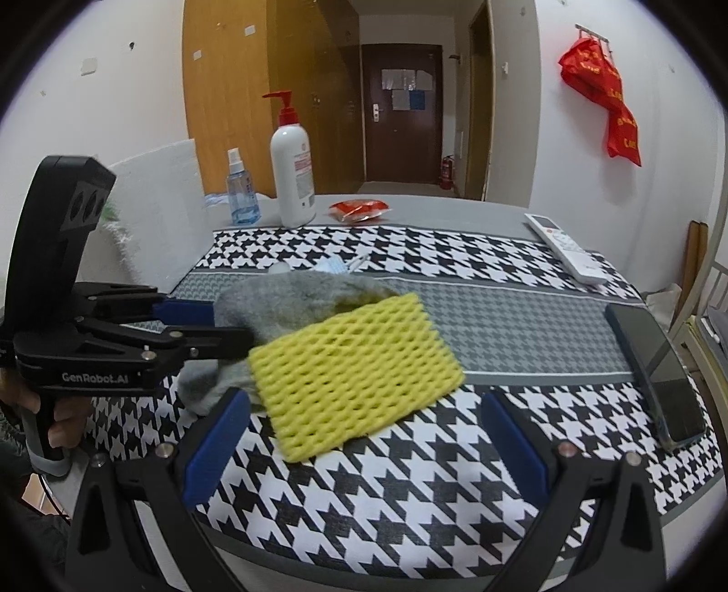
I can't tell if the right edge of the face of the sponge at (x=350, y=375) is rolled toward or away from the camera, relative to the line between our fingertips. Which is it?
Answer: Away
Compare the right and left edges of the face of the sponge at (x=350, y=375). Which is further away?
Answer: Right
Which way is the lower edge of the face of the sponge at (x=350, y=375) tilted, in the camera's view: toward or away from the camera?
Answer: Toward
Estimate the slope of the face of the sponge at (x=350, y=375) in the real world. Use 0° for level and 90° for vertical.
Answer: 24°
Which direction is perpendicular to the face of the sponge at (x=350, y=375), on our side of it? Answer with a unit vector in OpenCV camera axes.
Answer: x=0.18, y=-0.55, z=-0.82
